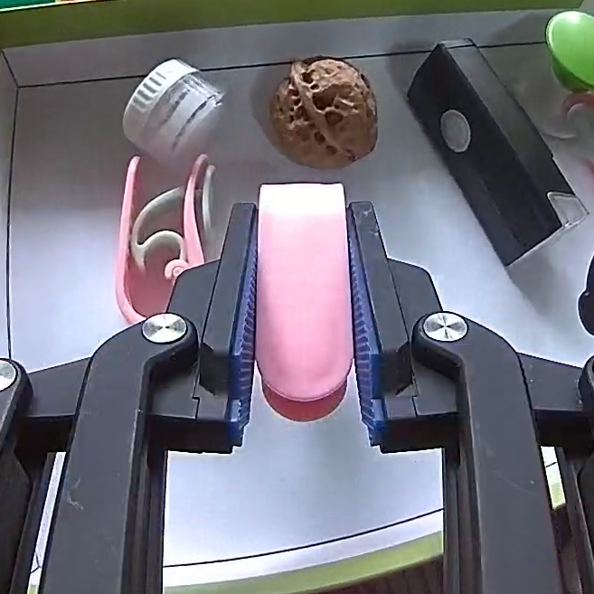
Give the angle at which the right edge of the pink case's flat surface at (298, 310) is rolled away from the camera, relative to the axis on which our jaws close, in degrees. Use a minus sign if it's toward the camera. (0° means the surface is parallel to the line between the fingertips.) 0
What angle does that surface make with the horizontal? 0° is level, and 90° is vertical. 8 degrees
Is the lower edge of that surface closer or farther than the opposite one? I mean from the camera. closer
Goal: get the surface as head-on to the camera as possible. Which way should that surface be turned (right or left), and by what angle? 0 degrees
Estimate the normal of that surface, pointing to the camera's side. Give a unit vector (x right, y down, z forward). [0.00, -0.19, -0.98]
